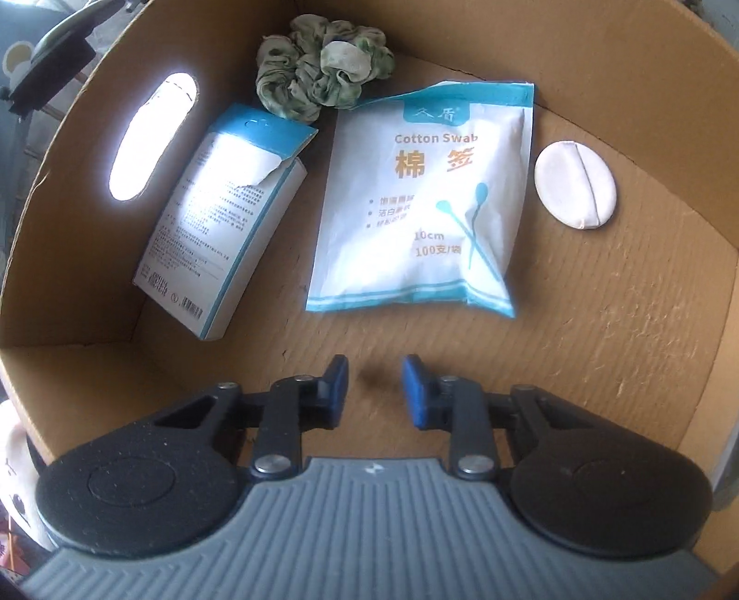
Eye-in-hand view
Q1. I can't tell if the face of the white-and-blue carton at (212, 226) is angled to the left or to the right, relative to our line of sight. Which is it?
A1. to the left

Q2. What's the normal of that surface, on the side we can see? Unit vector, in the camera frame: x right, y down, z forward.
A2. [-0.13, -0.03, -0.99]

